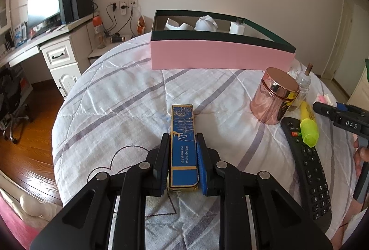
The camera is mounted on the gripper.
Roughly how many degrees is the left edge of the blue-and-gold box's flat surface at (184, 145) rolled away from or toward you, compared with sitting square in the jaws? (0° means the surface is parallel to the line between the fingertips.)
away by 1°
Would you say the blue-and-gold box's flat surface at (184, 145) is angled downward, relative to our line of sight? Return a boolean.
false
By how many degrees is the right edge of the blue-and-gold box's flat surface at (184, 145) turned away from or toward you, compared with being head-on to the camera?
away by 1°
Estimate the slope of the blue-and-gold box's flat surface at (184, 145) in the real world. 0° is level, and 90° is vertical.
7°
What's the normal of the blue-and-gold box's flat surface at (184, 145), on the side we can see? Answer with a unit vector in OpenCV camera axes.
x=0.01, y=-0.68, z=-0.73
